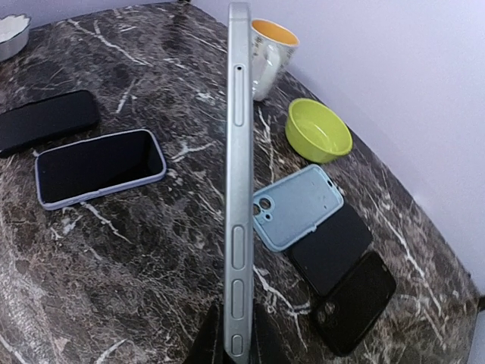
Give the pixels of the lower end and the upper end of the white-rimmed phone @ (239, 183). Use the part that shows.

(237, 363) and (240, 3)

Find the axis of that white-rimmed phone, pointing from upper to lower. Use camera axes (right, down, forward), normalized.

[-0.01, 0.99, -0.11]

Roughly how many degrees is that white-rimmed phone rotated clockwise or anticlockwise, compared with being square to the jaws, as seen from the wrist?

1° clockwise

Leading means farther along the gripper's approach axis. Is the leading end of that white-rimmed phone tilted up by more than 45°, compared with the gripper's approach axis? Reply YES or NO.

YES

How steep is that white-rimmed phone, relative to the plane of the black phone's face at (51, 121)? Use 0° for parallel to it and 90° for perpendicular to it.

25°

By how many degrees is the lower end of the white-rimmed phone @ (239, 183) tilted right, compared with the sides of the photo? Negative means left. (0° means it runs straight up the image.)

0

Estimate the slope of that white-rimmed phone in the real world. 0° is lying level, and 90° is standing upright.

26°

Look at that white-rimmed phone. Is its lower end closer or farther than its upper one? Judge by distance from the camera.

closer

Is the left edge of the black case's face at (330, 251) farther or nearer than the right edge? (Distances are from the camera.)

nearer

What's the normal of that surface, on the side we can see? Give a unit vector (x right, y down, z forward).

[0.35, -0.52, -0.77]

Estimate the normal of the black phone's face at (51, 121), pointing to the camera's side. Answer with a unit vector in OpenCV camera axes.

[0.36, -0.52, -0.78]

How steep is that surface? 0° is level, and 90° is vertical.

1°

